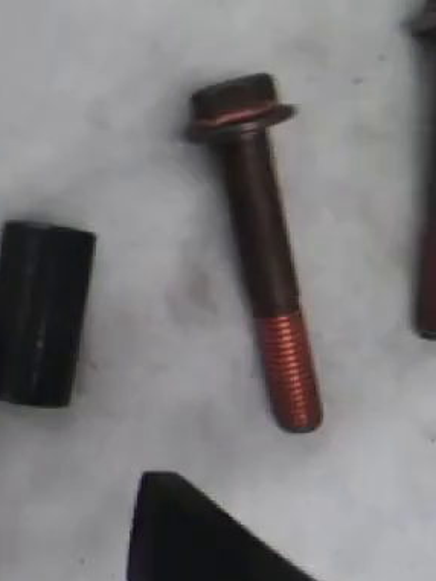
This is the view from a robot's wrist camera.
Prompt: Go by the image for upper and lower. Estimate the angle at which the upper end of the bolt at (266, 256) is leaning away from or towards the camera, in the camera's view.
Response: 15° towards

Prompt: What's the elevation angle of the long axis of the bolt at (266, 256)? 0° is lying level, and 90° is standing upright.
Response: 4°

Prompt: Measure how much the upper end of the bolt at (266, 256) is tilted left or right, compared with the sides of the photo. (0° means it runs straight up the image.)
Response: 11° left

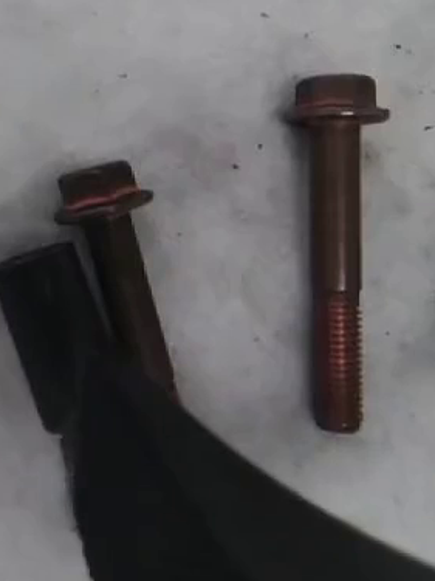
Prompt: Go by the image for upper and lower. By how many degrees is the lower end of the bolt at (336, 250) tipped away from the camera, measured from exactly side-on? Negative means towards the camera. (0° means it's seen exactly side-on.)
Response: 2

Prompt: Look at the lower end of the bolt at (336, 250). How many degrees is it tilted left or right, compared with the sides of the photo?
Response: 0°

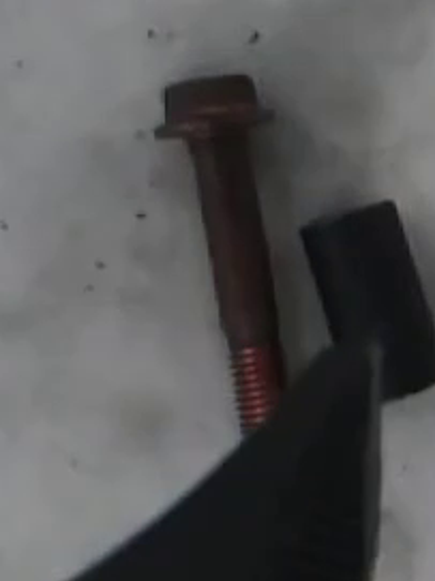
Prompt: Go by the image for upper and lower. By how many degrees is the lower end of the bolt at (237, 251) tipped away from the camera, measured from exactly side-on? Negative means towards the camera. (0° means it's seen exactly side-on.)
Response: 1

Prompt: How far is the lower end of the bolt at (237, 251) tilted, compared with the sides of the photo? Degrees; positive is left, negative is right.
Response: -10

